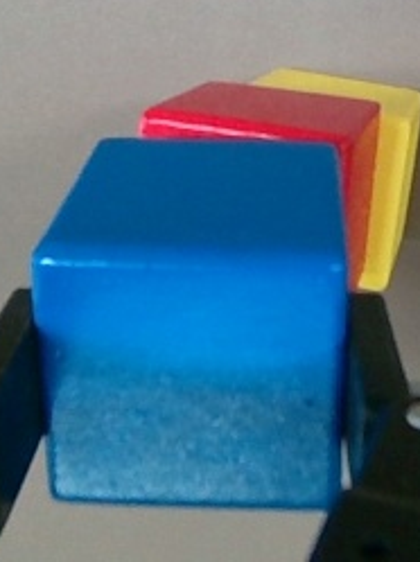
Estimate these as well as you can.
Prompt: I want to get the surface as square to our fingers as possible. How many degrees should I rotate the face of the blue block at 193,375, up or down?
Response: turn it 2° up

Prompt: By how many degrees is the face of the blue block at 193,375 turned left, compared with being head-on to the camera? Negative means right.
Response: 7

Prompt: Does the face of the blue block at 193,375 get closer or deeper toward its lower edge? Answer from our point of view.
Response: deeper

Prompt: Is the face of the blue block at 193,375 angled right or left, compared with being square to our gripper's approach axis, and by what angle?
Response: 2° left

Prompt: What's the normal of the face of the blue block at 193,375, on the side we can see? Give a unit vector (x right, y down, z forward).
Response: (-0.08, 0.43, -0.90)

